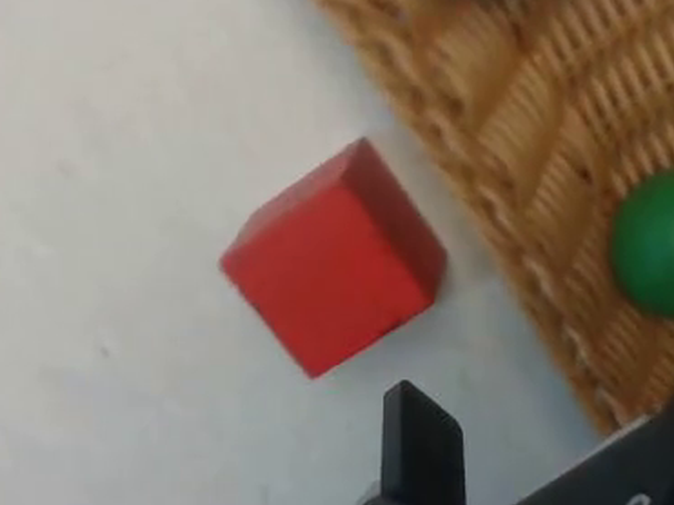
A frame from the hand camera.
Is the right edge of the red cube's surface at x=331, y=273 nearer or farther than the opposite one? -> nearer
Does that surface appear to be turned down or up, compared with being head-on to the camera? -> down
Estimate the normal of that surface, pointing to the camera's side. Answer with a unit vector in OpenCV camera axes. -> (-0.16, 0.36, -0.92)
